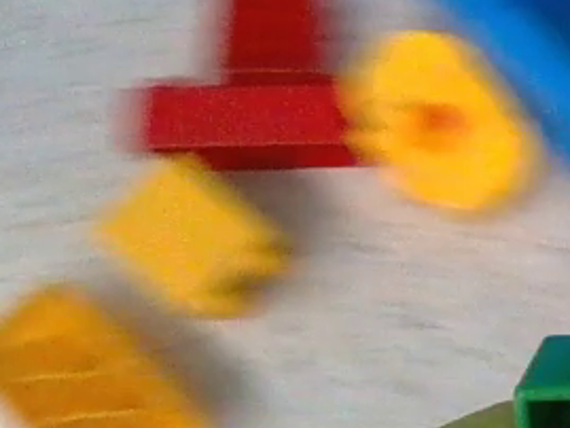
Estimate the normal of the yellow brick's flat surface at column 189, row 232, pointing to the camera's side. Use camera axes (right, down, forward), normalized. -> (-0.24, -0.18, -0.95)
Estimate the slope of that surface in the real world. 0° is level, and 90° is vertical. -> 2 degrees
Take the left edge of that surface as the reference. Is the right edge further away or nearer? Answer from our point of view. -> nearer
